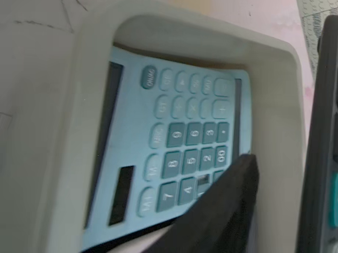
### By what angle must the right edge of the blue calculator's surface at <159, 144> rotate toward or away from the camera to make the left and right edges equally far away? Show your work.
Normal (right, down, forward): [0.56, -0.02, -0.83]
Result: Turn it toward the camera by 33 degrees.

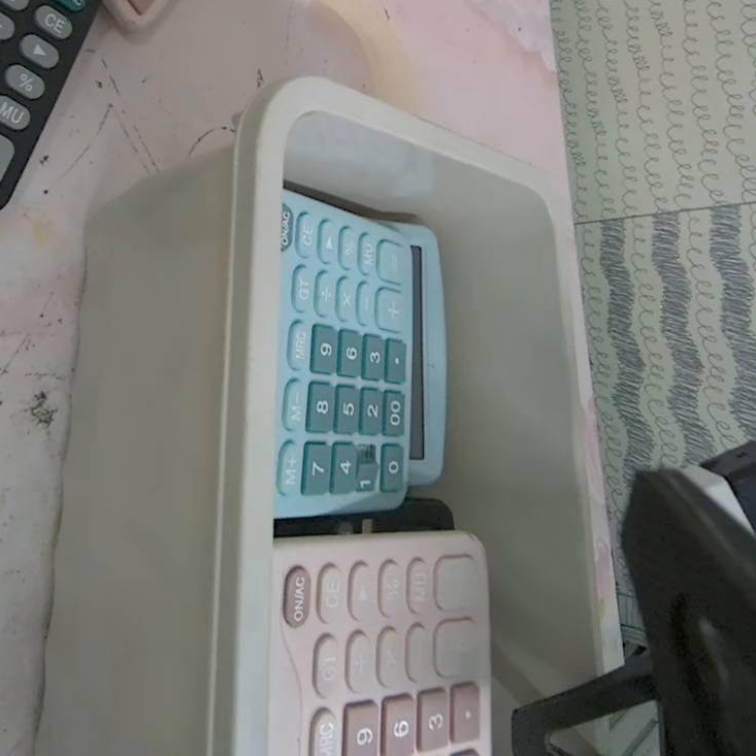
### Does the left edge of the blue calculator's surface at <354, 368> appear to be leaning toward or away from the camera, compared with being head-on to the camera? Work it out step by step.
Normal (right, down, forward): [0.80, 0.02, -0.61]
Result: Toward the camera.

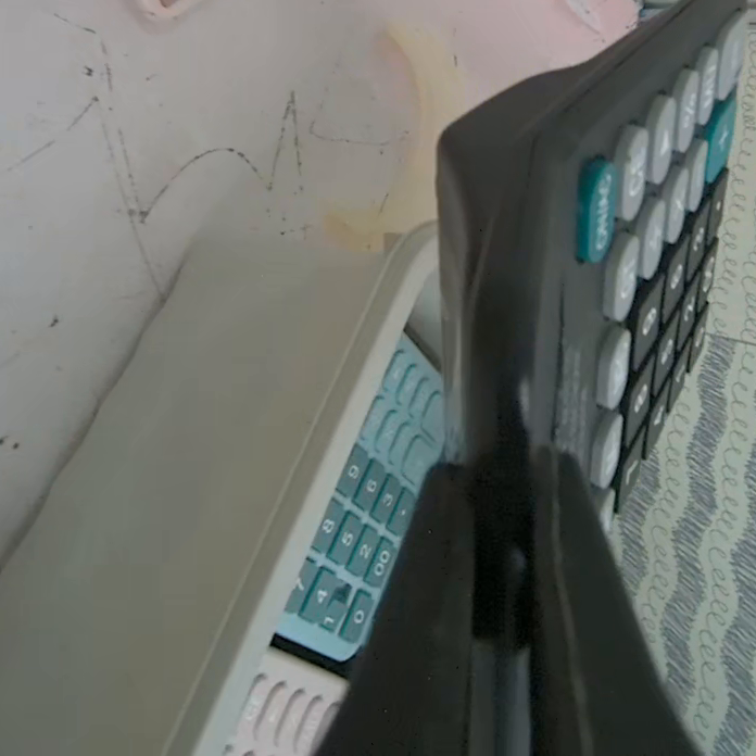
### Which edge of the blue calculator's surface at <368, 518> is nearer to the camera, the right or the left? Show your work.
Normal (right, down, forward): [0.76, 0.26, -0.59]
Result: The left edge.

